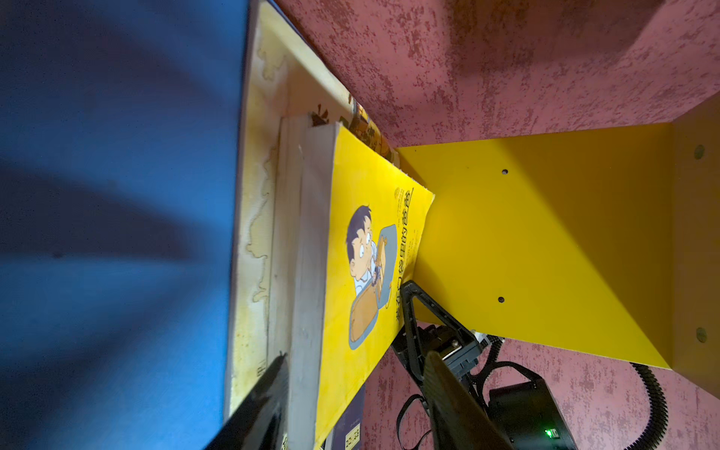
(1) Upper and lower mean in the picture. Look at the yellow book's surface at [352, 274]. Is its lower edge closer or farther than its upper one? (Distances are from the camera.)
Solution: Farther
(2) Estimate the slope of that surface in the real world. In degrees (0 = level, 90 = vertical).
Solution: 3 degrees
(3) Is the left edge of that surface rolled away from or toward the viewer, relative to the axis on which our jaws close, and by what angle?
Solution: 64 degrees toward the viewer
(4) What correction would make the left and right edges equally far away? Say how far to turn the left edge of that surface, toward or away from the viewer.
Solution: Turn it 65 degrees away from the viewer
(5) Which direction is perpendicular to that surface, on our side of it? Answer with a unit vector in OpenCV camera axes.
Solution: [0.91, 0.09, -0.41]
